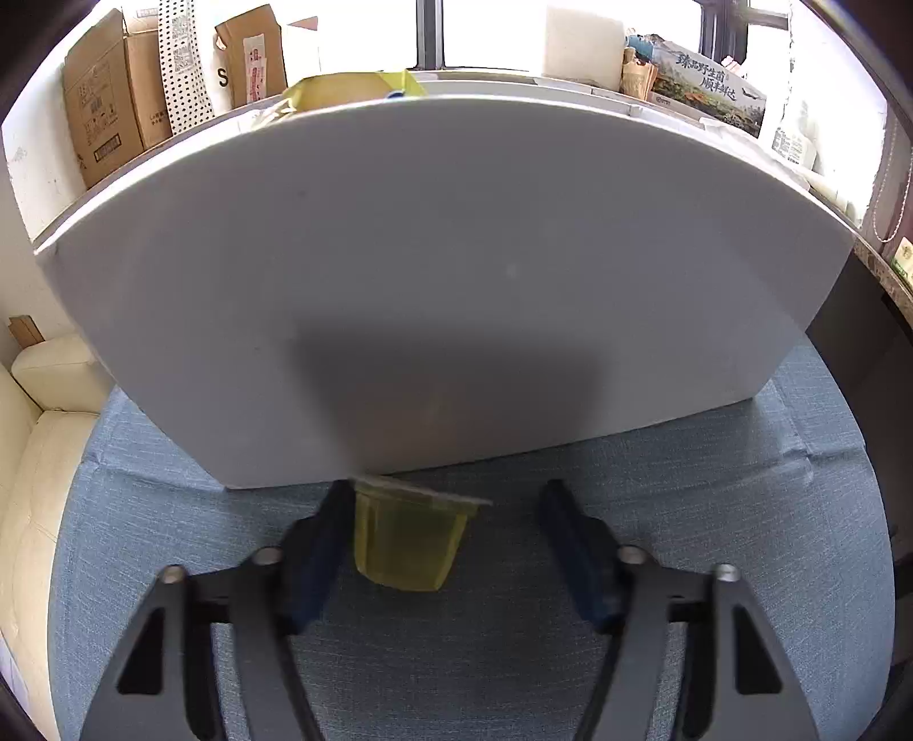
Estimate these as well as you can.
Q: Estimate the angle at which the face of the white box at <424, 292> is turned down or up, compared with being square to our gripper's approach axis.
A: Down by 38 degrees.
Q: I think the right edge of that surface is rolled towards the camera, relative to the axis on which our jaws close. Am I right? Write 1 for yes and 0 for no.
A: 0
